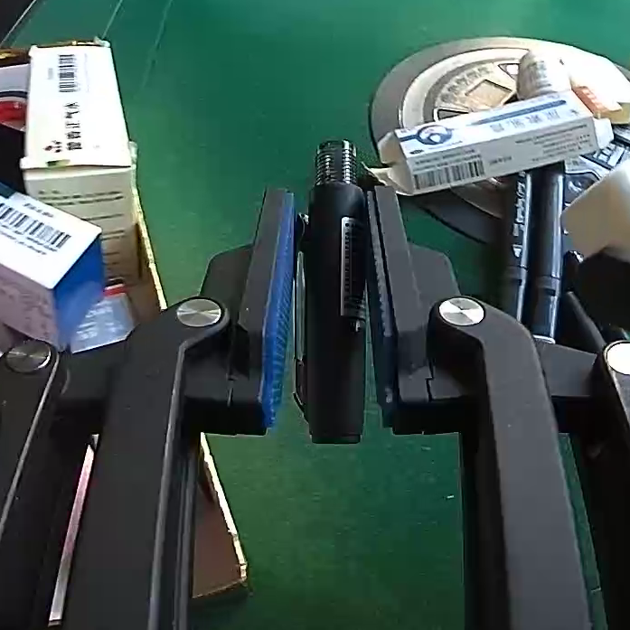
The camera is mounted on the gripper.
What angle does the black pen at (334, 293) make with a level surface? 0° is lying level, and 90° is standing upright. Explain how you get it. Ends: lower (330, 444); upper (337, 140)
Axis, upper to lower (right, down, forward): [-0.03, 0.99, -0.10]
Up: [0.01, -0.54, -0.84]
Result: 27 degrees
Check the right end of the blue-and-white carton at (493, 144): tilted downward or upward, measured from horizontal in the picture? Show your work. Ends: right (609, 113); left (376, 171)
Result: upward
